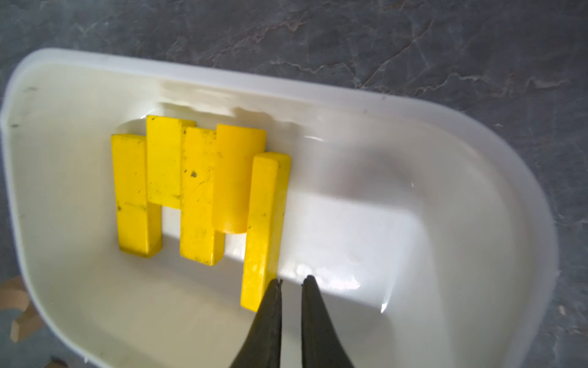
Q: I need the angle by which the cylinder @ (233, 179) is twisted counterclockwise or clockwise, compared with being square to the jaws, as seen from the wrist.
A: 10° CW
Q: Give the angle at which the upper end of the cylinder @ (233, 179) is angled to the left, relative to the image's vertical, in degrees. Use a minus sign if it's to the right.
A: -6
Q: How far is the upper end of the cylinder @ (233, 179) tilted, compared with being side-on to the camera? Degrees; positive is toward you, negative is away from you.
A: 17
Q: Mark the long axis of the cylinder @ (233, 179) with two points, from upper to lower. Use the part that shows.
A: (238, 126) and (228, 233)
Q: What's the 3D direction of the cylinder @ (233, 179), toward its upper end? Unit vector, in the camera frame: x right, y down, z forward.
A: x=0.17, y=-0.95, z=-0.26
